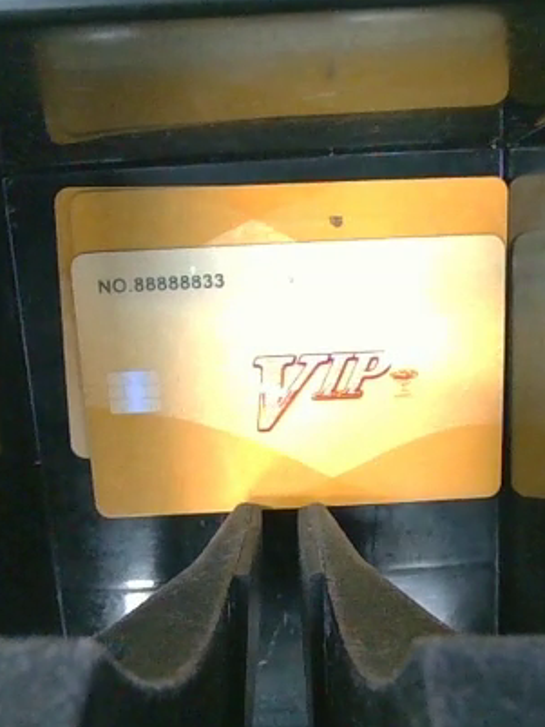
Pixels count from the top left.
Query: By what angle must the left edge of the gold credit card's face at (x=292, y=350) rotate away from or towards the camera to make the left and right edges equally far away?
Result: turn it away from the camera by 3°
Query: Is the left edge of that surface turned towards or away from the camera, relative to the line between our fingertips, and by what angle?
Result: towards by 3°
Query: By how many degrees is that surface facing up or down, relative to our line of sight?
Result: down by 5°
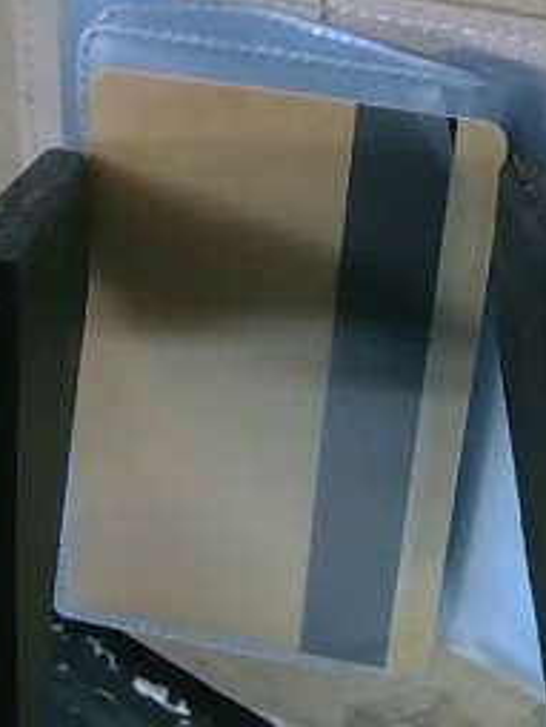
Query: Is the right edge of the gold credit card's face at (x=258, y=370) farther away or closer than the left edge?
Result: closer
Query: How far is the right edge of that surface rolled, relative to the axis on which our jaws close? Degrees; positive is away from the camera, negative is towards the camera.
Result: -10
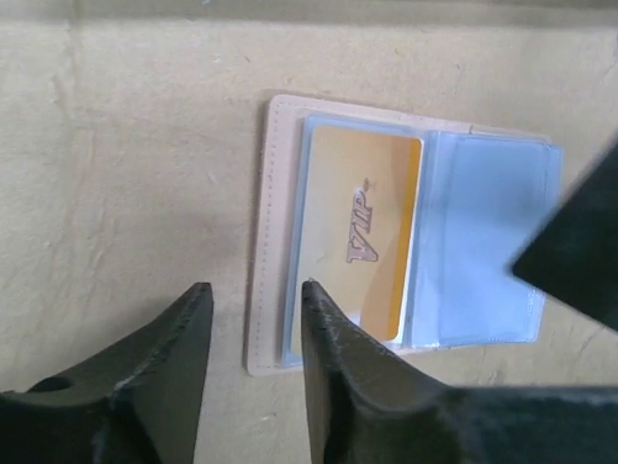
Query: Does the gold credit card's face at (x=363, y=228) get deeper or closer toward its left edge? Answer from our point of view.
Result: closer
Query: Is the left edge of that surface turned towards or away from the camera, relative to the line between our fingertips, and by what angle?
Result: towards by 26°
